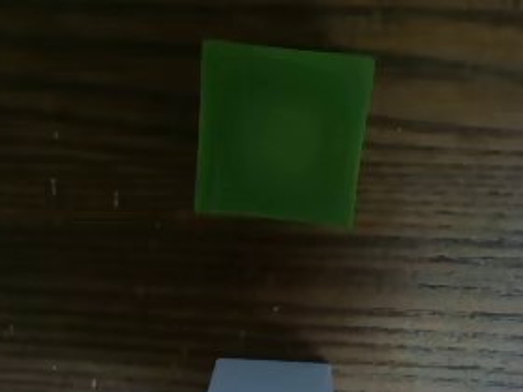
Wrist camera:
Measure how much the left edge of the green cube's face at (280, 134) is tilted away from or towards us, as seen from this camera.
0 degrees.
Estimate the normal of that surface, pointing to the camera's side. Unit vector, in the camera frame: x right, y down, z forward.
[-0.04, 0.15, -0.99]
